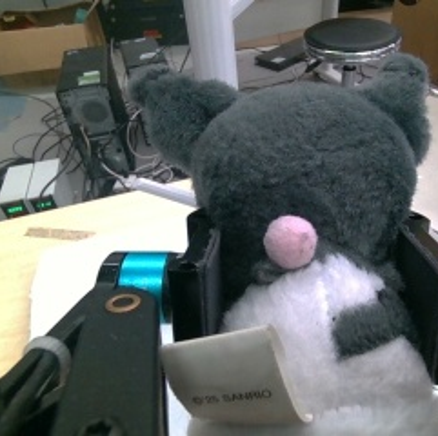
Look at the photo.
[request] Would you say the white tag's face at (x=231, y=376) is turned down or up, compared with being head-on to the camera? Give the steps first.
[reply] Normal (right, down, forward): (-0.32, 0.30, -0.90)
Result: down
